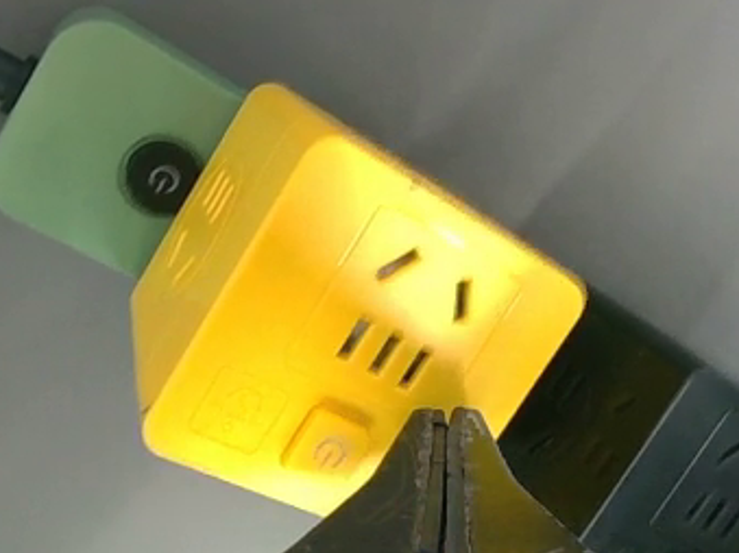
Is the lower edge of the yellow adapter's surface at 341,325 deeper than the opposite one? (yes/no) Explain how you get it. Normal (right, down, forward): (0.26, 0.32, -0.91)
Result: yes
